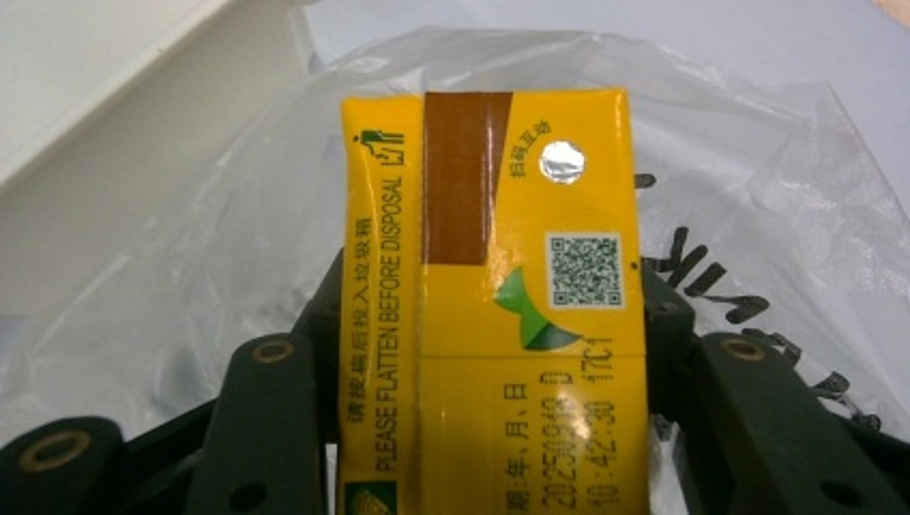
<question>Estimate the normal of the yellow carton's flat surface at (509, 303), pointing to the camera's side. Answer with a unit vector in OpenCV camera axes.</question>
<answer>(-0.04, -0.14, -0.99)</answer>
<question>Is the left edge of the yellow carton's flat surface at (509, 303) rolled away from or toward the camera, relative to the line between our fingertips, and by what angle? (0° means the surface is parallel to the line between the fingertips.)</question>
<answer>away from the camera by 3 degrees</answer>
